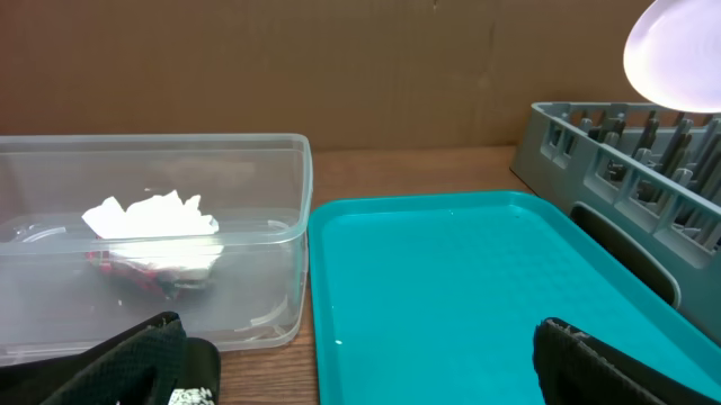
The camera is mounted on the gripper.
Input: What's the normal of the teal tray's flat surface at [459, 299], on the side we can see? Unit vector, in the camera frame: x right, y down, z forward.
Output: x=0.03, y=-0.85, z=-0.52
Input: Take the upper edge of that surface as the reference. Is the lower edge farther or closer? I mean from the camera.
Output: closer
